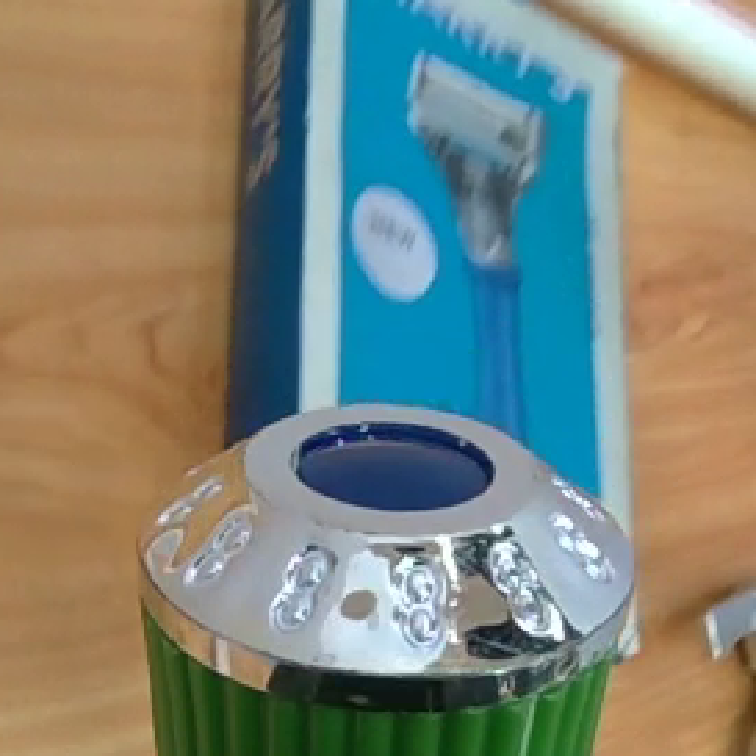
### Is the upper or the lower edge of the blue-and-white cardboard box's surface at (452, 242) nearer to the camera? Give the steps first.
Normal (right, down, forward): x=0.60, y=-0.35, z=-0.72
Result: Lower.

